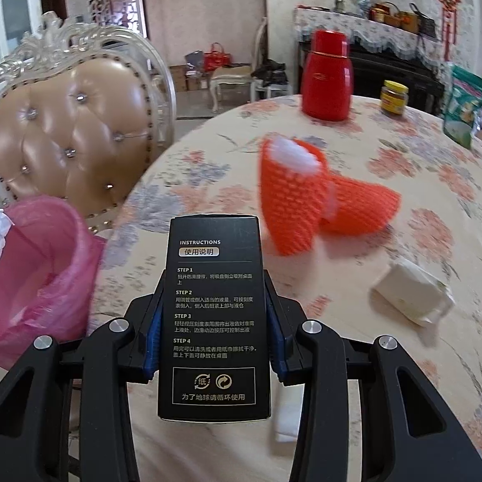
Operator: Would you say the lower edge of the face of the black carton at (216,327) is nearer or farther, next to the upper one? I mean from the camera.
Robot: Nearer.
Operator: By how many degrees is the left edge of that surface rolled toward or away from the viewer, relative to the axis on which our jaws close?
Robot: Away from the viewer by 4°.
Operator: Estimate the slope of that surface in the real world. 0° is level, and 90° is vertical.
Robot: 12°.
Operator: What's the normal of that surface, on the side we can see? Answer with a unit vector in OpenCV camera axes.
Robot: (0.02, -0.51, -0.86)
